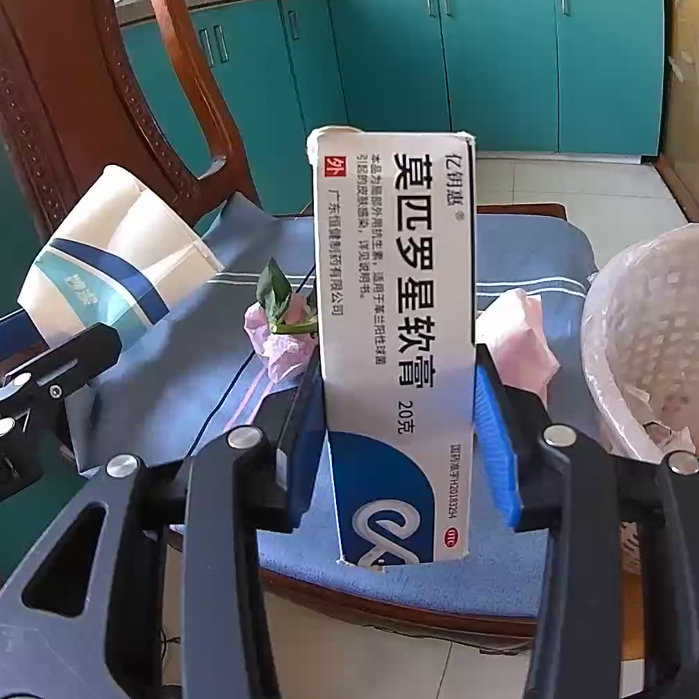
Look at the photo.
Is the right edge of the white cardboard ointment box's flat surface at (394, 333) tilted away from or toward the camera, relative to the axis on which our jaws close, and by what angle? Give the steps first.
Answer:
Normal (right, down, forward): x=-0.02, y=0.29, z=-0.96
Line between the fingertips: x=0.99, y=0.02, z=-0.12
Result: 6 degrees away.
